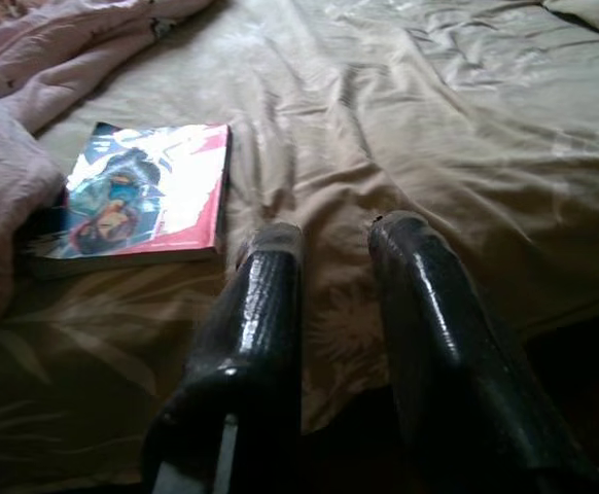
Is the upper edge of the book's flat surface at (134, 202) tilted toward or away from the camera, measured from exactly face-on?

Away from the camera

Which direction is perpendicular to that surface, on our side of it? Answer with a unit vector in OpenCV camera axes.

[-0.02, -0.71, -0.70]

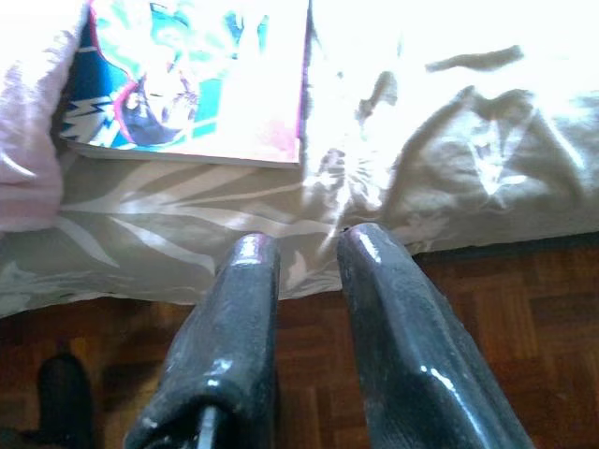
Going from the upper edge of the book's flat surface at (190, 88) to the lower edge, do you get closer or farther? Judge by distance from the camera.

Closer

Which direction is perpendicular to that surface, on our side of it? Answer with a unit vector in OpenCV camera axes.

[0.09, -0.09, -0.99]

